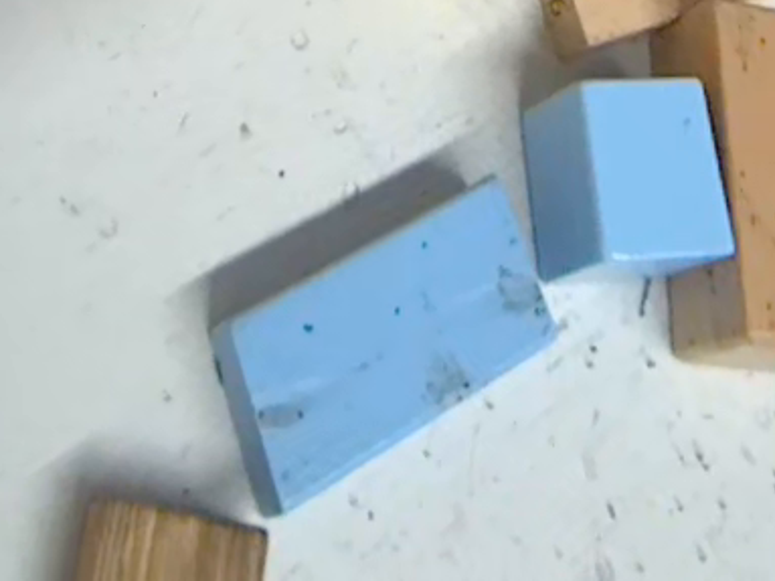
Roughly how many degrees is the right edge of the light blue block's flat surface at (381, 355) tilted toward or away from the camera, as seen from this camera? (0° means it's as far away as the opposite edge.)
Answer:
away from the camera by 20°
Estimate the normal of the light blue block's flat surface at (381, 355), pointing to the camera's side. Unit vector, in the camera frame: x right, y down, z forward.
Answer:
x=0.35, y=-0.10, z=-0.93
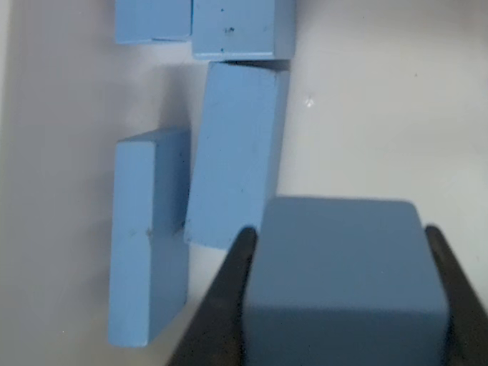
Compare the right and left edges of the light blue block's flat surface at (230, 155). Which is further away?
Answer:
the left edge
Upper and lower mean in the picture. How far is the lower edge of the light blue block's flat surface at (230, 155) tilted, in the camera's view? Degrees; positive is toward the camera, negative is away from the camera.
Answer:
-9
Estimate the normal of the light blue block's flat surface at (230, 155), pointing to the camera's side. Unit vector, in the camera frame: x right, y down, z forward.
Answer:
x=-0.30, y=0.20, z=-0.93
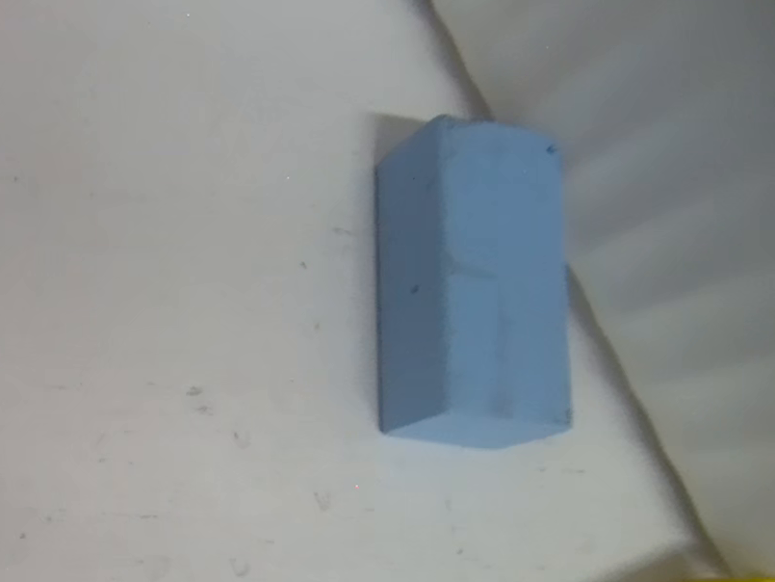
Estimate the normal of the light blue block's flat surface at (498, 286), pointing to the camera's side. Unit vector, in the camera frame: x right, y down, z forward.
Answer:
x=0.64, y=-0.40, z=-0.65
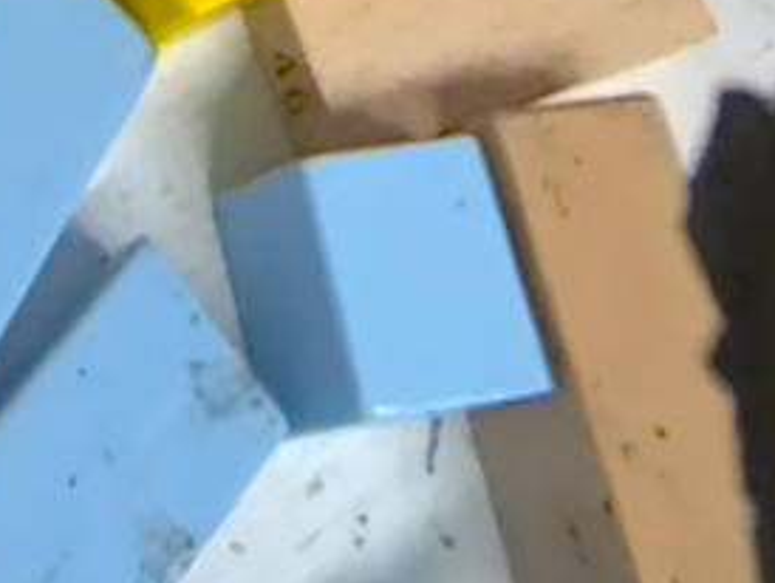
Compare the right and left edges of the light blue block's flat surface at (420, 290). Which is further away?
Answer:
the right edge
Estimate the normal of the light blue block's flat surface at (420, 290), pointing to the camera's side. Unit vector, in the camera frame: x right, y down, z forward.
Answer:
x=0.48, y=-0.17, z=-0.86
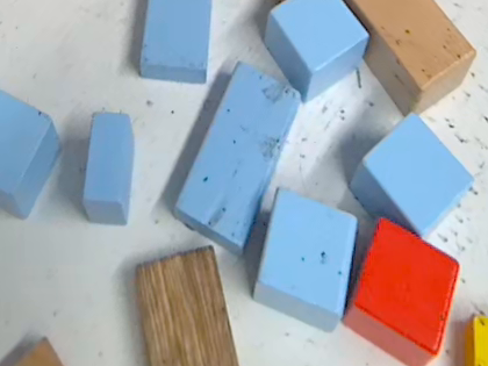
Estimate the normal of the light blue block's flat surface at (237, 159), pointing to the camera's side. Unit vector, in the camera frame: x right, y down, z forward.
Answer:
x=0.05, y=-0.28, z=-0.96
